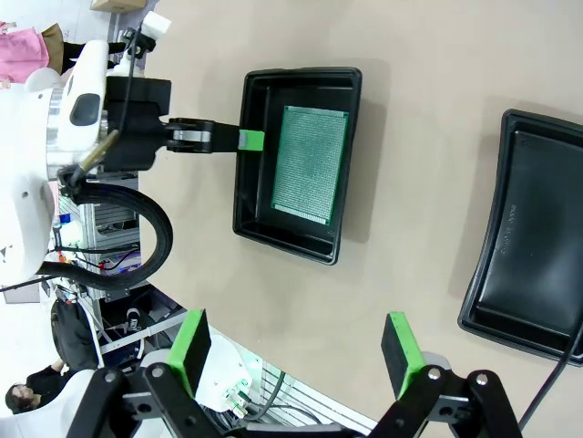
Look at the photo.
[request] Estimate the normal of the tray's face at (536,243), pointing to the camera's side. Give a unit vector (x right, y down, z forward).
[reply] x=-0.59, y=0.15, z=-0.79
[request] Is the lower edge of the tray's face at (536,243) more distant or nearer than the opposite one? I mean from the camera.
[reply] More distant
